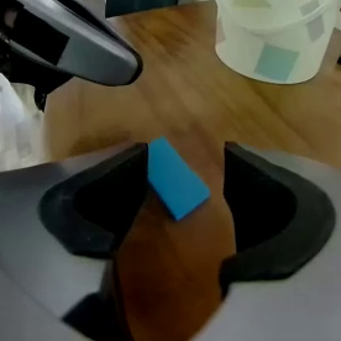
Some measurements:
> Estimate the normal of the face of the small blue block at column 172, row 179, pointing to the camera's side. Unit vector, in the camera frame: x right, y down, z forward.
(0.00, -0.42, -0.91)
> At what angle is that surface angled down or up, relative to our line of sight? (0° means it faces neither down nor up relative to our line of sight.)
Up by 22 degrees
